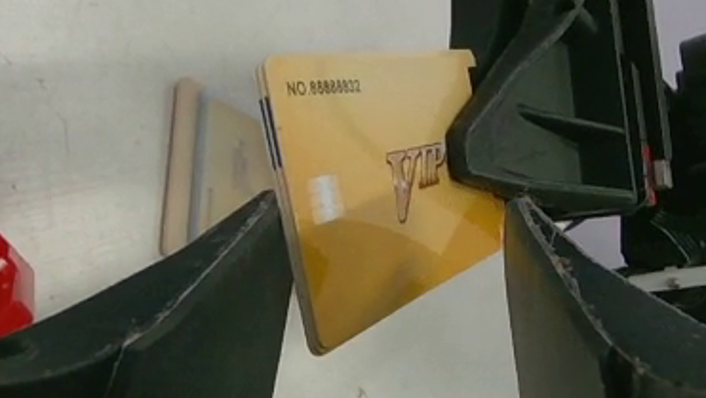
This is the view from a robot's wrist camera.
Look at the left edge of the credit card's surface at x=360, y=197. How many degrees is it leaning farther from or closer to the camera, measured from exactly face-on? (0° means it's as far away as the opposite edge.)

52 degrees closer.

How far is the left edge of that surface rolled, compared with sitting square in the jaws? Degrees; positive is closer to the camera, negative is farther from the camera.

57

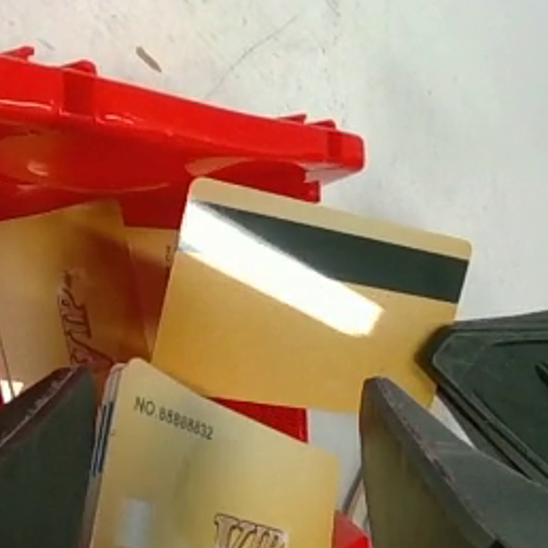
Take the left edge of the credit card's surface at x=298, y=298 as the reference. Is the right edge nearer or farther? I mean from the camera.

Farther.

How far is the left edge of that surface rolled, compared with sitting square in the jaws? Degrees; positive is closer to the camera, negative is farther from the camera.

24

